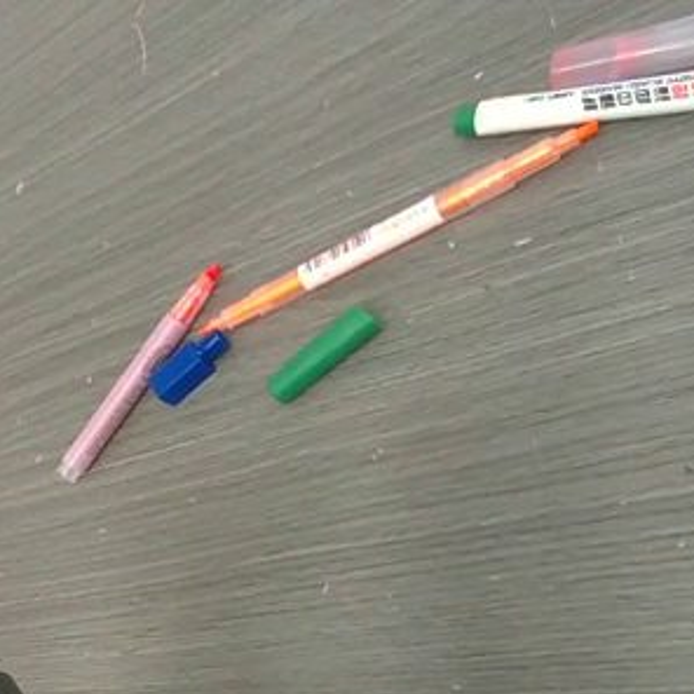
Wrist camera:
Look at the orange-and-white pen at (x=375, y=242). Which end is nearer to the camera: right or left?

Right

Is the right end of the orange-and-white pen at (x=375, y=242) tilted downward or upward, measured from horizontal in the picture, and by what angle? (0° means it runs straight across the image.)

Up by 28 degrees

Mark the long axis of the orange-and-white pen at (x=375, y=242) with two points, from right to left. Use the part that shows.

(x=597, y=125) and (x=196, y=336)

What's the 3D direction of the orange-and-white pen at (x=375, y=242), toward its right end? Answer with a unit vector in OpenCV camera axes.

x=0.87, y=-0.39, z=-0.29

